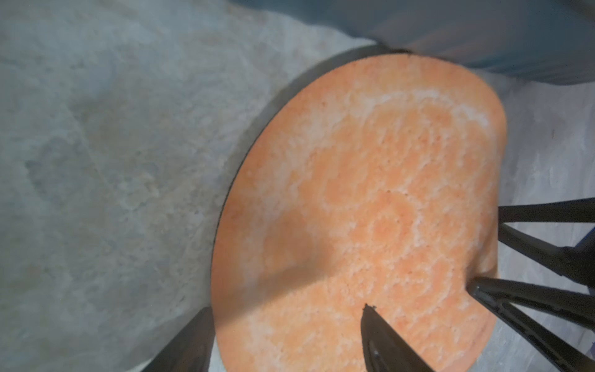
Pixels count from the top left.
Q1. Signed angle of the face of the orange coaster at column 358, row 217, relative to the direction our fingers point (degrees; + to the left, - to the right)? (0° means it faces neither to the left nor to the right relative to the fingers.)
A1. -20

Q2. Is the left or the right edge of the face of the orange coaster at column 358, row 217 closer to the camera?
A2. The left edge

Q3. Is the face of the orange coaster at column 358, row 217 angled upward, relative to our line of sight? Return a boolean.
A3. False

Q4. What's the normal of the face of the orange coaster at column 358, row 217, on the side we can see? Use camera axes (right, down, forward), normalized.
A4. x=0.36, y=0.13, z=-0.92

